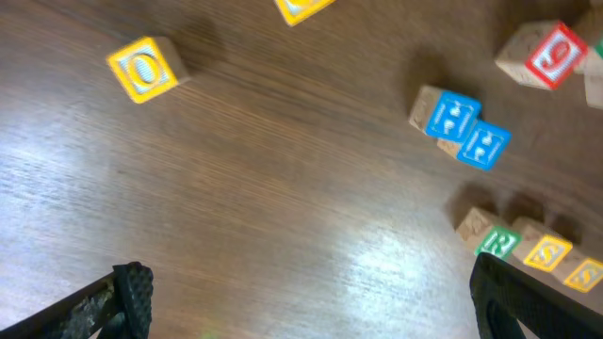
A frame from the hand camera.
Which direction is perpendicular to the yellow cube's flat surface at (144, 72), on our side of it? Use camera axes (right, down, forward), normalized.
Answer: x=0.05, y=0.39, z=-0.92
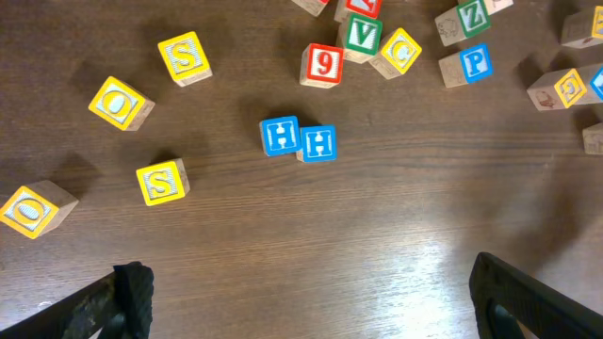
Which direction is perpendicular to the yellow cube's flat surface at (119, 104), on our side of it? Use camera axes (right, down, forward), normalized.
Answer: x=0.21, y=0.11, z=-0.97
